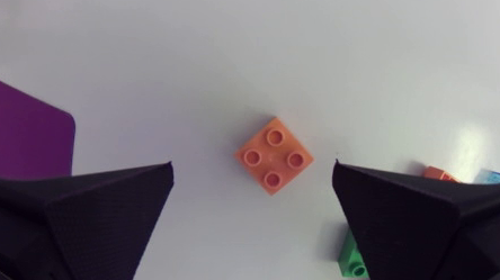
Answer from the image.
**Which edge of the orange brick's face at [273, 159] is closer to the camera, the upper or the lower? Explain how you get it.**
Normal (right, down, forward): (-0.11, 0.09, -0.99)
Result: The upper edge.

